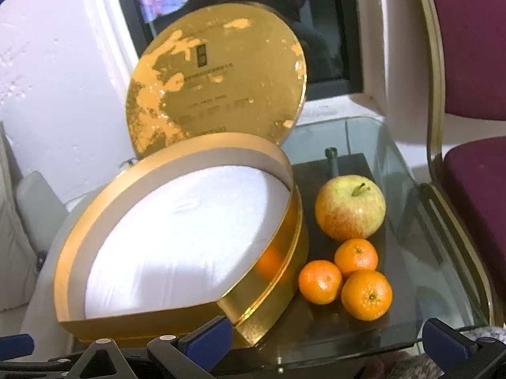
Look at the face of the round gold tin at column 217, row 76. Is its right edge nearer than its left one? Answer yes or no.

yes

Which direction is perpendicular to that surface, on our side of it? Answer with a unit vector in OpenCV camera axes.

(-0.20, 0.05, -0.98)

